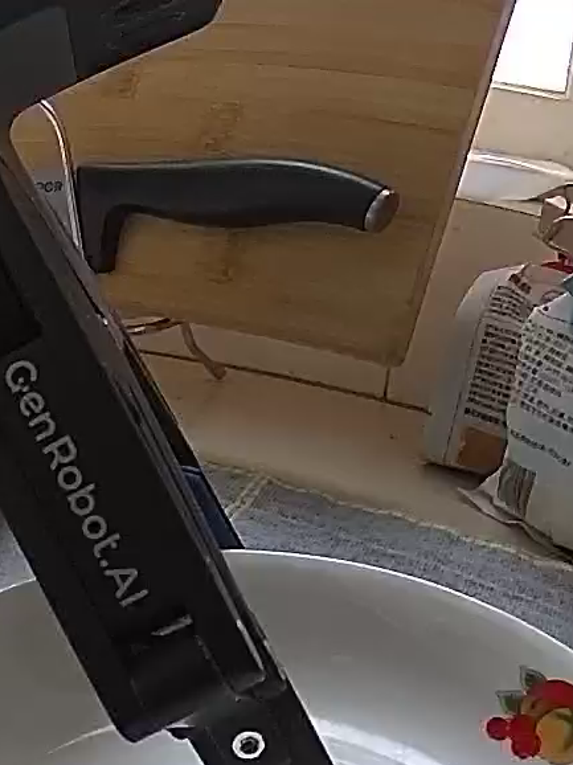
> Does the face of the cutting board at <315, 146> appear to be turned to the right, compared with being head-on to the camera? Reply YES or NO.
NO
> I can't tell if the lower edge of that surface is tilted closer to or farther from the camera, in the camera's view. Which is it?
Closer to the camera.
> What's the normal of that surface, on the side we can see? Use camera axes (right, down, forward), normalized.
[-0.36, -0.16, -0.92]
